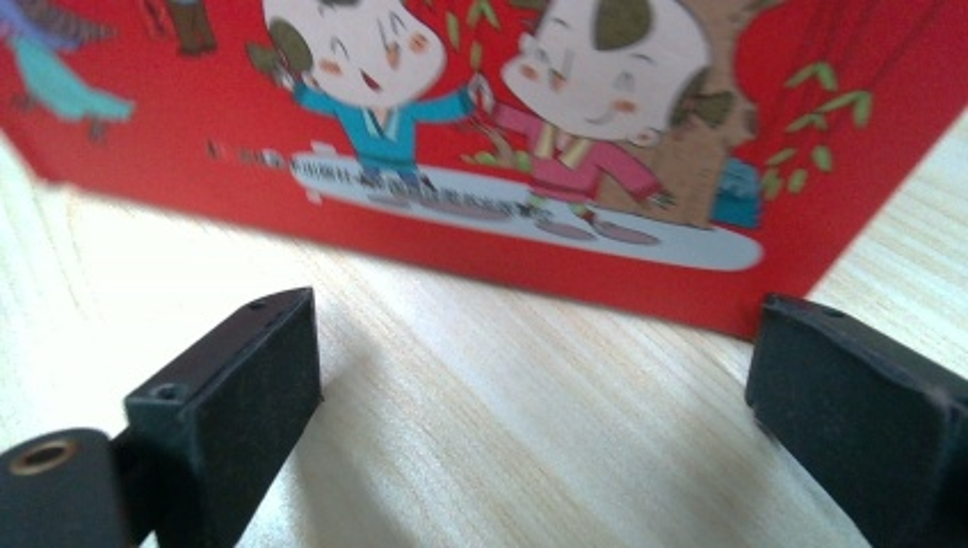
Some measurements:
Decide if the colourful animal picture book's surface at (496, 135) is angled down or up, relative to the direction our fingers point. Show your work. Normal (right, down, forward): x=-0.25, y=0.71, z=-0.66
Fingers: x=-0.01, y=-0.31, z=0.95
Result: down
